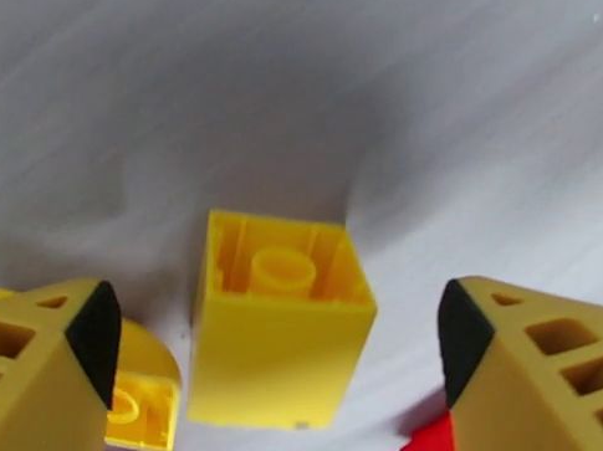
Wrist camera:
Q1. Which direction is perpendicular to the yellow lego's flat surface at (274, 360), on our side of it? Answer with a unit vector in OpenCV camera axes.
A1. [0.19, 0.46, -0.87]

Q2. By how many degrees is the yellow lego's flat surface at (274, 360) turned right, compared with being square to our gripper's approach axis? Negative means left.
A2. 7

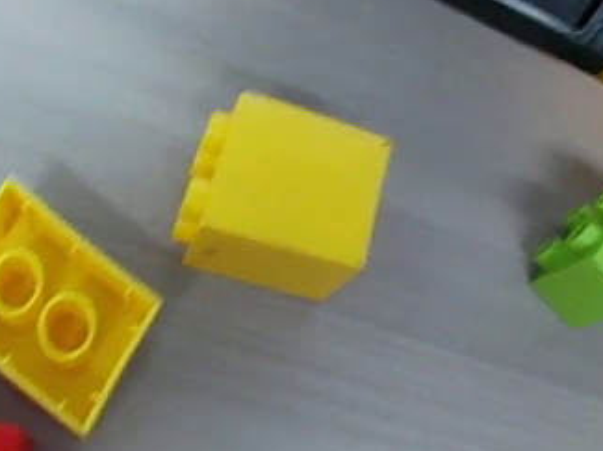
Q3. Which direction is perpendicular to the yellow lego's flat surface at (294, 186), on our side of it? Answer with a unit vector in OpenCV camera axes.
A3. [0.29, -0.29, -0.91]

